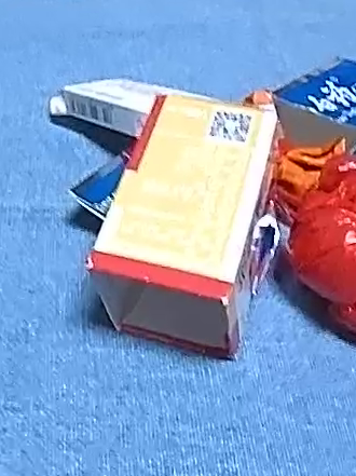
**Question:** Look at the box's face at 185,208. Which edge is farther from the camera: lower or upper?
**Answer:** Upper

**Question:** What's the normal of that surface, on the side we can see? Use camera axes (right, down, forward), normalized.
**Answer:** x=-0.03, y=-0.51, z=-0.86

